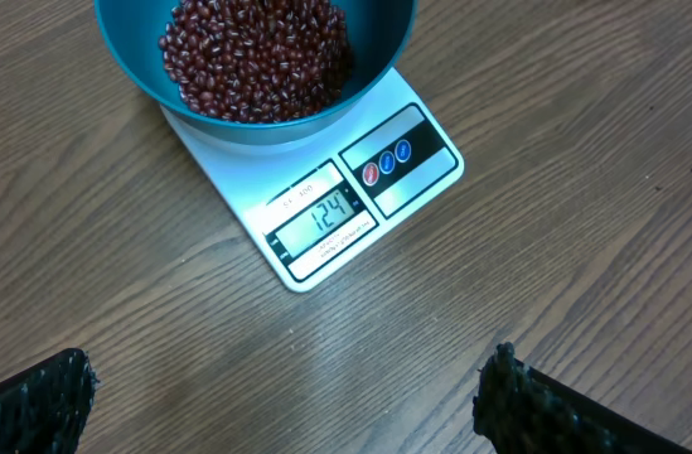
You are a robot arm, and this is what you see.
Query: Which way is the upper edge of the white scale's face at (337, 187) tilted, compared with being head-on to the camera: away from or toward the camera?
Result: away
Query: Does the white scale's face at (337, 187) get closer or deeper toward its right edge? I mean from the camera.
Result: deeper
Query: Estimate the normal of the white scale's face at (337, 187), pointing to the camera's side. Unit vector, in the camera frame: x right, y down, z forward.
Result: [0.20, -0.12, -0.97]
